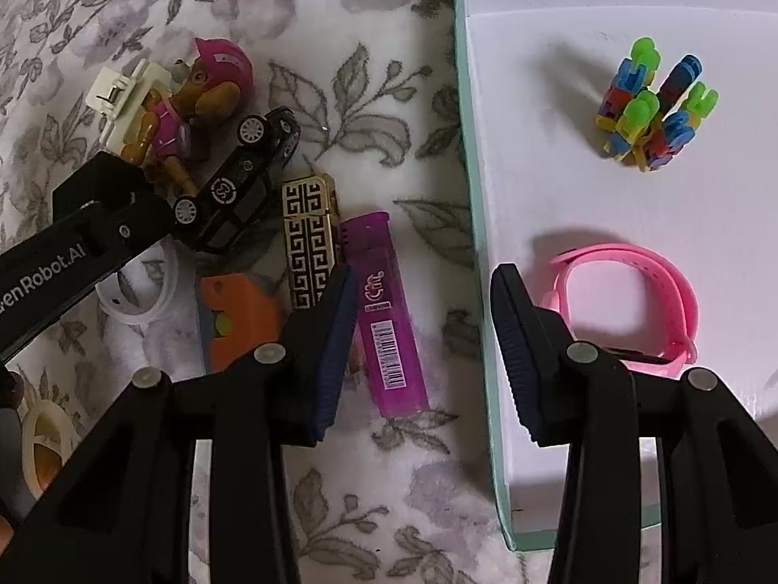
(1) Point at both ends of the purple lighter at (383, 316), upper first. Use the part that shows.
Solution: (365, 213) and (403, 418)
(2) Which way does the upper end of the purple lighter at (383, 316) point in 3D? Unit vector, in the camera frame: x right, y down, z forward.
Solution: [-0.17, -0.98, 0.05]
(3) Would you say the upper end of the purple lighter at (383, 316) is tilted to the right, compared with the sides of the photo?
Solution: Nope
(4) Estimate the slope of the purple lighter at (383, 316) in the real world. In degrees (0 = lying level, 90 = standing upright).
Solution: 1°
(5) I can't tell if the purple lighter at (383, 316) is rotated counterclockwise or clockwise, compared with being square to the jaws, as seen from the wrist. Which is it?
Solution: Counterclockwise
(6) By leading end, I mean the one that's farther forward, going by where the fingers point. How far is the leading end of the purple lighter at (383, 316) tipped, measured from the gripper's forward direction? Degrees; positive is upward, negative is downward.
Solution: 56
